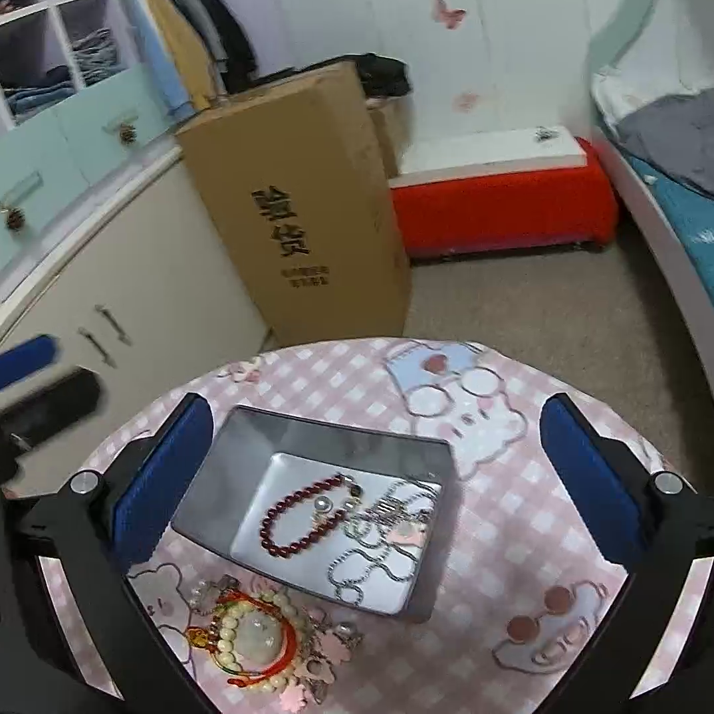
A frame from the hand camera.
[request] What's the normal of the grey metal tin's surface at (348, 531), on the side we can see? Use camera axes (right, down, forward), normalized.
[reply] [-0.29, -0.62, -0.73]
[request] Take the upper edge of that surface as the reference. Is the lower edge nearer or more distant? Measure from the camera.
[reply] nearer
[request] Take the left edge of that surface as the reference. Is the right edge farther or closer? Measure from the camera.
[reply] closer
